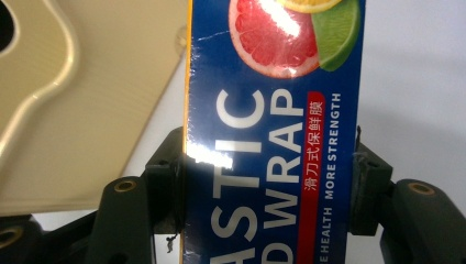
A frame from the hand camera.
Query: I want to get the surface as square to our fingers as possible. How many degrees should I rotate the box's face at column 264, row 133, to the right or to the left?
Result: Turn it 6 deg to the right.
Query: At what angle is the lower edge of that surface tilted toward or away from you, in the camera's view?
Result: 3 deg away from me.
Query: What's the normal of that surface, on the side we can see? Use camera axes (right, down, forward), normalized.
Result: [-0.09, 0.05, -0.99]
